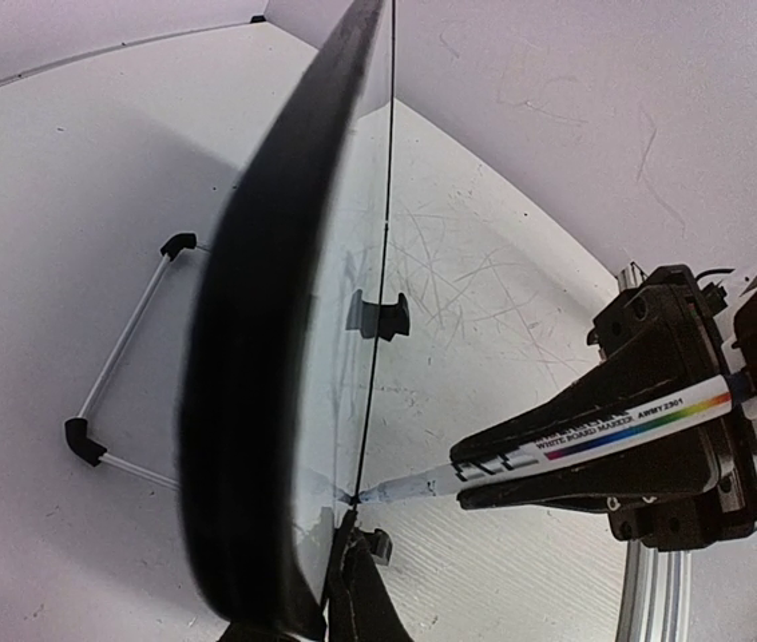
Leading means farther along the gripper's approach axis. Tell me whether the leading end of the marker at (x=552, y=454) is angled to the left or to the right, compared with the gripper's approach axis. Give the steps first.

Ends: left (x=358, y=497); right (x=741, y=386)
Axis, right to left (right, down, forward): (-0.86, 0.33, 0.38)
Fingers: (-0.12, -0.45, 0.89)
Result: Left.

